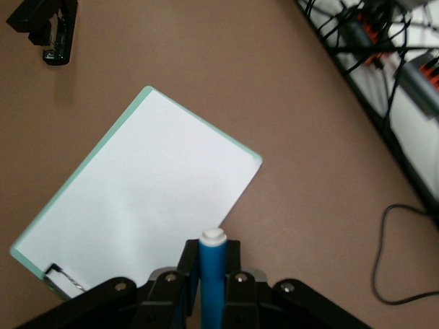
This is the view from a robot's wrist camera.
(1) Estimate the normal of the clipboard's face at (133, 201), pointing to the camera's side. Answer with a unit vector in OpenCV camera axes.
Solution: x=-0.06, y=-0.25, z=-0.97
